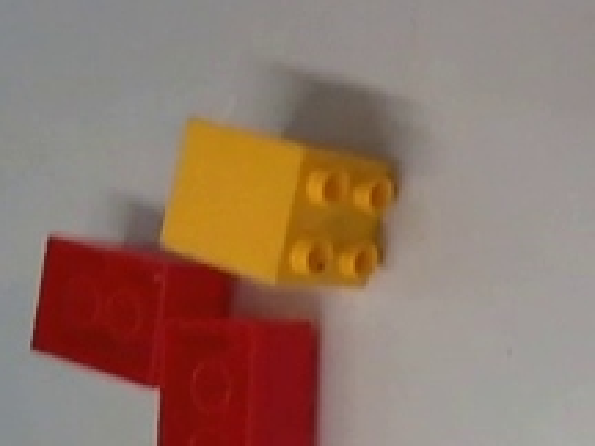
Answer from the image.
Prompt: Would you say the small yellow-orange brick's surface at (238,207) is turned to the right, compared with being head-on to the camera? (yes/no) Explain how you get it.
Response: Normal (right, down, forward): [-0.68, -0.08, -0.73]
Result: no

